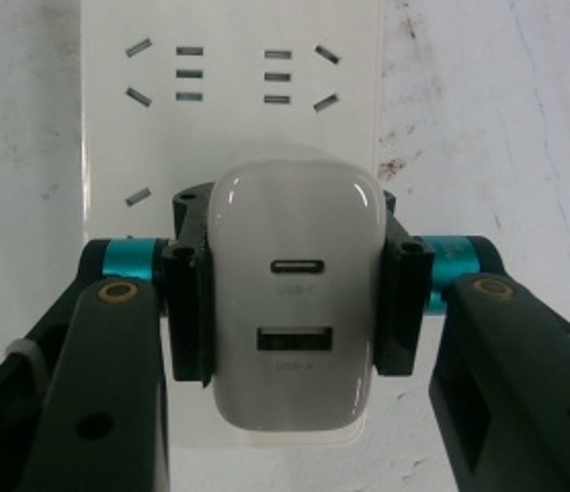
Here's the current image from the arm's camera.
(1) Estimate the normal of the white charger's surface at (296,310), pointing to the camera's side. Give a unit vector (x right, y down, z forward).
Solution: (0.07, 0.25, -0.97)
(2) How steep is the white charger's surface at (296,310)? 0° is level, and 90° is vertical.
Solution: 10°
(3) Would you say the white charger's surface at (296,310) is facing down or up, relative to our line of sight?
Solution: down
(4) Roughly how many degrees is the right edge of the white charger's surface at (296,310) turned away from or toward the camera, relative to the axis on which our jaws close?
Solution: toward by 1°
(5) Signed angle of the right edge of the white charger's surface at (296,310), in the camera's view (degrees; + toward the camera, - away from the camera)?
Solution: -6
